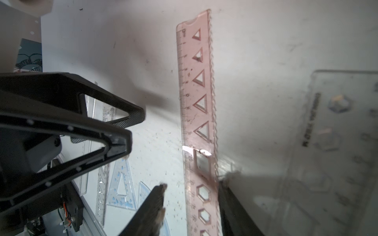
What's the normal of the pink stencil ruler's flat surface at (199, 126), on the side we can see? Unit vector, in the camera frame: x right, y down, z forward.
x=-0.54, y=0.09, z=-0.84

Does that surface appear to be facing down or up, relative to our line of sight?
down

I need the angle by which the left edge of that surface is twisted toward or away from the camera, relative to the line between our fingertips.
32° away

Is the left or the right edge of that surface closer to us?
right

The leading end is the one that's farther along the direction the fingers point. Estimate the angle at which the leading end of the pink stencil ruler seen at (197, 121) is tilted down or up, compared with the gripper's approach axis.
67° up

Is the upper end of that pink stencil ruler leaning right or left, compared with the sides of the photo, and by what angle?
4° left

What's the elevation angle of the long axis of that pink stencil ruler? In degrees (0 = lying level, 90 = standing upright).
0°

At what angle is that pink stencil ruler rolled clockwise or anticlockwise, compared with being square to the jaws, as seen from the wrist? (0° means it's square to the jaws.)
5° anticlockwise

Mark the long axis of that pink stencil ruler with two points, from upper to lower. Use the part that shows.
(190, 12) and (205, 235)

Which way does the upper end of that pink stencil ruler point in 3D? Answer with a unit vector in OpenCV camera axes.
x=-0.07, y=-1.00, z=-0.06

